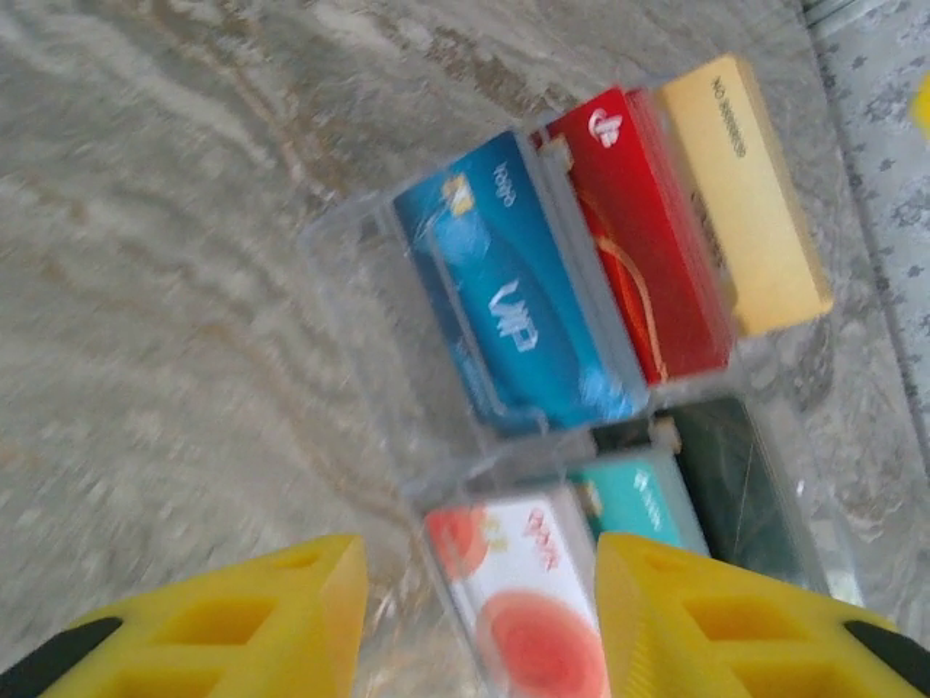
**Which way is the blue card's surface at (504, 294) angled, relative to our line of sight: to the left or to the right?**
left

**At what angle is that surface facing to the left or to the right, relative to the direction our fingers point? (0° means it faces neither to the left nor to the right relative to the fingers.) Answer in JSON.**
{"direction": "left", "degrees": 32}

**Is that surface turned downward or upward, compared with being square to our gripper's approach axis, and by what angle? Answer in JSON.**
{"direction": "up", "degrees": 7}

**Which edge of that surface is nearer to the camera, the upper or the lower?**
upper

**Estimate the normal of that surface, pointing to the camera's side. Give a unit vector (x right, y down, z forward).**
(-0.54, 0.27, -0.80)

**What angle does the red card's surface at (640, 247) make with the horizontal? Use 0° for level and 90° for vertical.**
74°

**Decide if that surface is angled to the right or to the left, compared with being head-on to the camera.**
left

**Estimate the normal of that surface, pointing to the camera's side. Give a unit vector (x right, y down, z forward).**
(-0.54, 0.25, -0.80)

